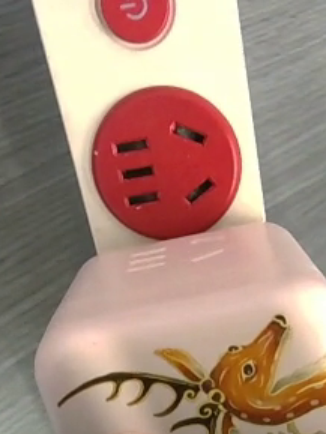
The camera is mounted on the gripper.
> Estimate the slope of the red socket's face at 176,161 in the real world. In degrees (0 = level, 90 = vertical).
40 degrees
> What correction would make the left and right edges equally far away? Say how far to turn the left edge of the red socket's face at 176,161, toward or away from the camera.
Turn it toward the camera by 4 degrees
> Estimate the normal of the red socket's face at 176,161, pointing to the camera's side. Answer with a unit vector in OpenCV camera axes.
x=-0.09, y=0.21, z=-0.97
